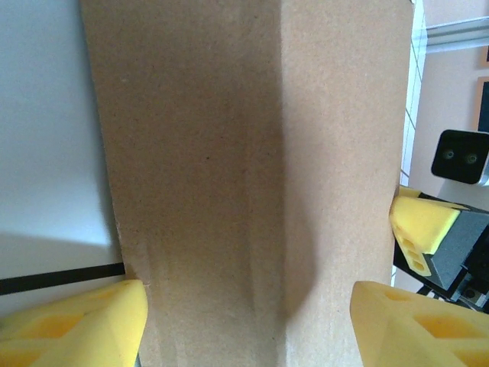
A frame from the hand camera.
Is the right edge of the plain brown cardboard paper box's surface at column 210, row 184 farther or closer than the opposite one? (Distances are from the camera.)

Closer.

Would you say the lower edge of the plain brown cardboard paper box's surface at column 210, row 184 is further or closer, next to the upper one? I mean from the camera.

Further.

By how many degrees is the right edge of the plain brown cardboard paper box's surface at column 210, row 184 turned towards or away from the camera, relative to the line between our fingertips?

Towards the camera by 5 degrees.

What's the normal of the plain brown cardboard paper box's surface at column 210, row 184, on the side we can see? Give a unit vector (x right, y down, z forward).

(-0.10, 0.26, -0.96)

